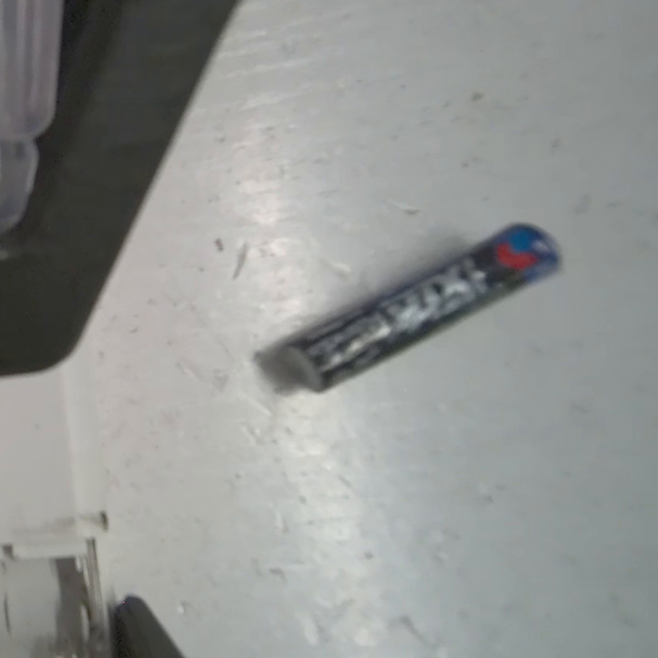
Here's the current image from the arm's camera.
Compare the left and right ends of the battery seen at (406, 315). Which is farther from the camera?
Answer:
Right
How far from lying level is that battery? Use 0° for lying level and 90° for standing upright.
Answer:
1 deg
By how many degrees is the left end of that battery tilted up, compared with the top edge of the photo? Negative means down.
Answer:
-27
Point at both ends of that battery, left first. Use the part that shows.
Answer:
(289, 375) and (552, 239)
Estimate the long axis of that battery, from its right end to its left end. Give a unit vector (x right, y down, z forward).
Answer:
x=-0.75, y=0.45, z=-0.48
